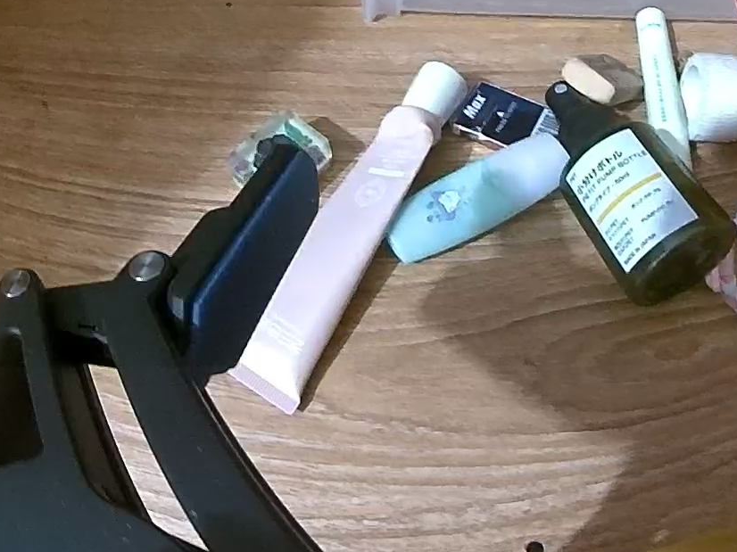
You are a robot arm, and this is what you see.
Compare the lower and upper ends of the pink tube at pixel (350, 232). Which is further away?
The upper end

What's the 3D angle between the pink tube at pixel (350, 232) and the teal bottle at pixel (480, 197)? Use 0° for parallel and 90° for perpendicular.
34°

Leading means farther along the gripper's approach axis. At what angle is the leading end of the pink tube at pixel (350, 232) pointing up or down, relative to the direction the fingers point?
Up by 26°

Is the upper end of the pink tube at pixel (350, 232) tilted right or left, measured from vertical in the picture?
Right

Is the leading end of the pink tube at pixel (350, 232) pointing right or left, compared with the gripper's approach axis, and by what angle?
Right by 21°

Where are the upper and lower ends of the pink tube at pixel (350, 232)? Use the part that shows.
(449, 66) and (257, 396)

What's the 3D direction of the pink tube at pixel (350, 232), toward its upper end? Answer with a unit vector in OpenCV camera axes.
(0.47, -0.86, 0.19)

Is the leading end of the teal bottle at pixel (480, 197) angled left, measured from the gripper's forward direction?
Nope

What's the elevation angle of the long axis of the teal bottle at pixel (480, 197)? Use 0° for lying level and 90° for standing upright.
6°

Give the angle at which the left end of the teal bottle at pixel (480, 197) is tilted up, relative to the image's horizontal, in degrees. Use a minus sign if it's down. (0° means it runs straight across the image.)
-30

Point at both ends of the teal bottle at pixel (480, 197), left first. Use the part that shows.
(388, 247) and (572, 143)

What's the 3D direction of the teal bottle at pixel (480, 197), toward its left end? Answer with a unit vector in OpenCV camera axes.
(-0.87, 0.48, 0.03)

